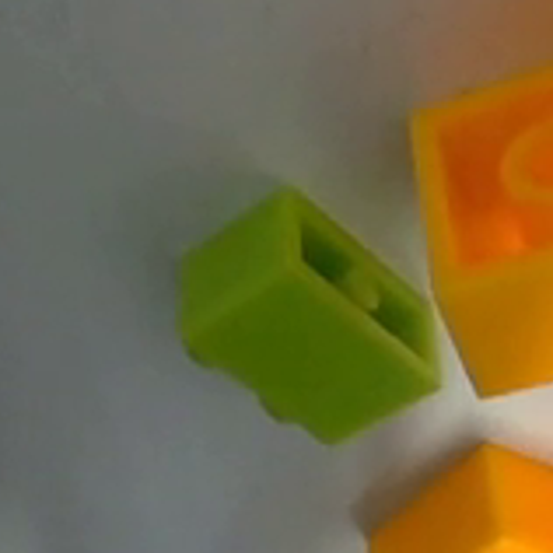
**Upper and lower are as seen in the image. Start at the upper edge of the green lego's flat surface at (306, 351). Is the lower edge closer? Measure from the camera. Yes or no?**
no

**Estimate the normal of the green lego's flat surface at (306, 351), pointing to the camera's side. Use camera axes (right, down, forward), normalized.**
(0.03, 0.69, -0.72)

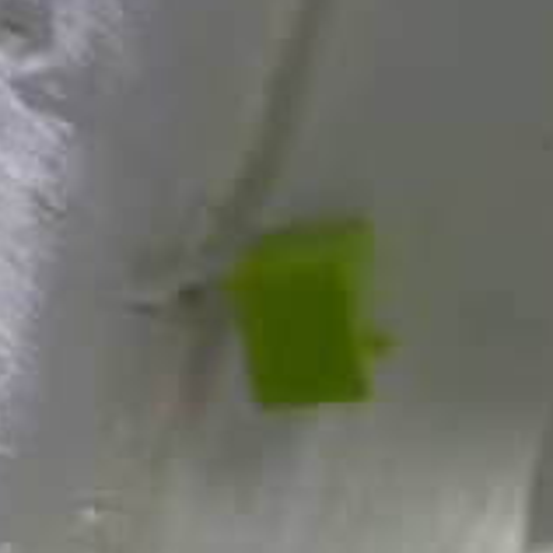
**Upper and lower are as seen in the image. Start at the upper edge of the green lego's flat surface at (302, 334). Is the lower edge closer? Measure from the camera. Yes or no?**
no

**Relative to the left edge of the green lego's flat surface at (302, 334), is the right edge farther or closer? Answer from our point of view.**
closer

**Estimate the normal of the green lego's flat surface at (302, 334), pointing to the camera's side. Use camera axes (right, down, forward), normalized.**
(-0.18, 0.25, -0.95)

